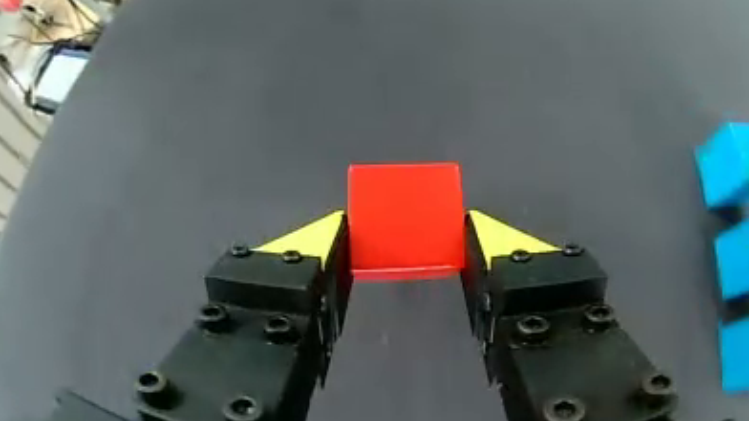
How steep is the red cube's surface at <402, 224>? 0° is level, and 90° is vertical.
4 degrees

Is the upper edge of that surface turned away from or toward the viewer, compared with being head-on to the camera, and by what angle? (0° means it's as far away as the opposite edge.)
13 degrees away from the viewer

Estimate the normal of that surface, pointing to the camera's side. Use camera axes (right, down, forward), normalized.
[-0.03, -0.26, -0.97]

